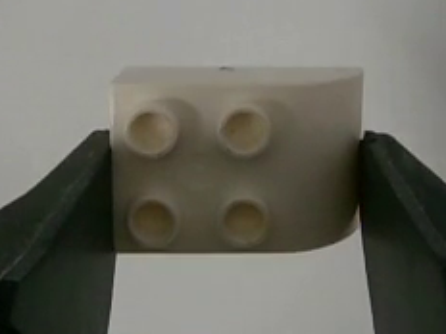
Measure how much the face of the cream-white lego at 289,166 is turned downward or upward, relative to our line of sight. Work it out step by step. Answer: Normal (right, down, forward): x=0.00, y=0.20, z=-0.98
Result: downward by 11°
